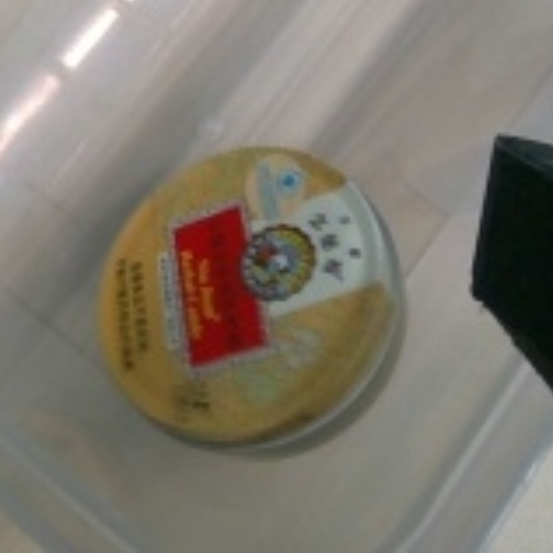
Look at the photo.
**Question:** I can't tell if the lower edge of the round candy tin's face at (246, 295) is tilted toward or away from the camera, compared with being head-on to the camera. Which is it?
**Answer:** Toward the camera.

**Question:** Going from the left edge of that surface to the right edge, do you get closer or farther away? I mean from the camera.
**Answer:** Closer.

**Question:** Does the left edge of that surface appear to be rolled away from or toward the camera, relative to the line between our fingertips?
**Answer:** Away from the camera.

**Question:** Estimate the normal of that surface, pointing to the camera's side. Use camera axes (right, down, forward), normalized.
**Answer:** (-0.20, -0.21, -0.96)

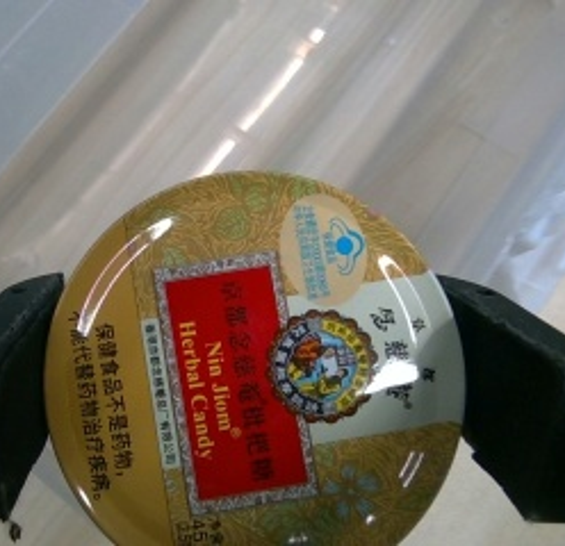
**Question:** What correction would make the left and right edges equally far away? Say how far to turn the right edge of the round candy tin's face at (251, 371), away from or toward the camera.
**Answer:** Turn it toward the camera by 6°.

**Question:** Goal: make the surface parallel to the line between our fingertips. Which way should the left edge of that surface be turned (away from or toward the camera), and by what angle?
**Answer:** 0°.

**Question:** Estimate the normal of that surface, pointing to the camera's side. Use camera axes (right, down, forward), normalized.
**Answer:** (0.16, -0.10, -0.98)

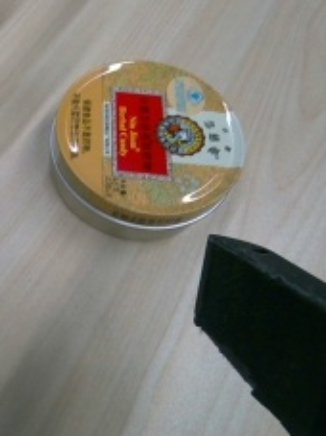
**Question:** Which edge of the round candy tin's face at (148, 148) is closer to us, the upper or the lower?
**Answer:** The lower edge.

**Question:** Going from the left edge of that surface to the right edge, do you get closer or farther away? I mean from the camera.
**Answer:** Farther away.

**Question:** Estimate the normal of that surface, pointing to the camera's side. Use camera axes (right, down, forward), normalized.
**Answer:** (0.34, -0.42, -0.84)

